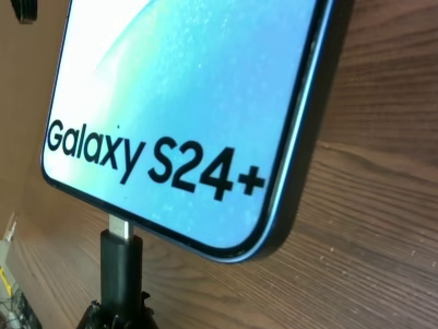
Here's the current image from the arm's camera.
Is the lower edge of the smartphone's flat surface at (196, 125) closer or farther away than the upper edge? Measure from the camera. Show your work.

Normal (right, down, forward): (-0.54, -0.15, -0.83)
Result: closer

